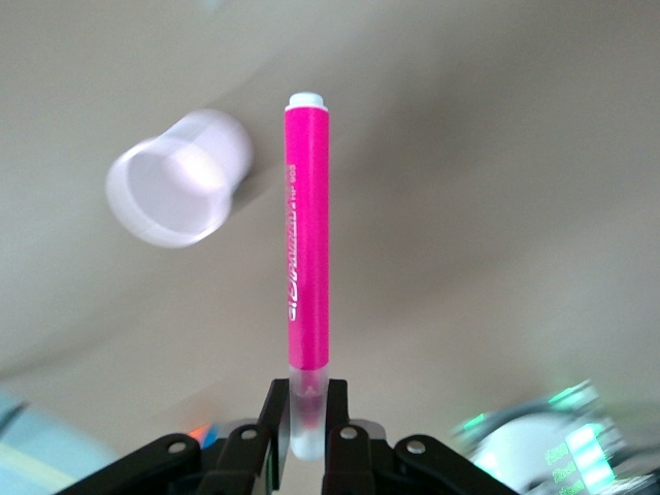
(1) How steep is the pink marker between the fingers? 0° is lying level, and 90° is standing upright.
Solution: 21 degrees
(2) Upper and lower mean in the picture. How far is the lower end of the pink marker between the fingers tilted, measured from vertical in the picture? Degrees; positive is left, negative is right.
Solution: -1
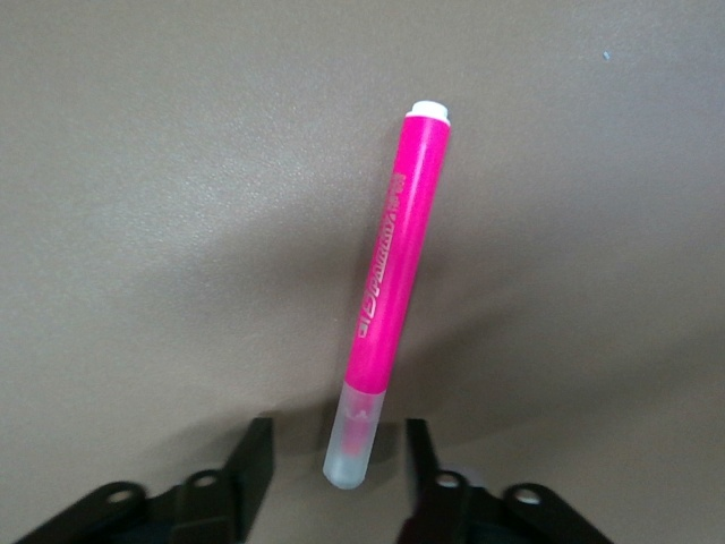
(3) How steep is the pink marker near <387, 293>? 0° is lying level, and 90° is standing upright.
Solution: 1 degree
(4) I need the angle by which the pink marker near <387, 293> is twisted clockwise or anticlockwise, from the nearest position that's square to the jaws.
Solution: 13 degrees clockwise
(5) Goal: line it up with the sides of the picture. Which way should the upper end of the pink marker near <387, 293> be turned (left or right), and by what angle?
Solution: Turn it 13 degrees left
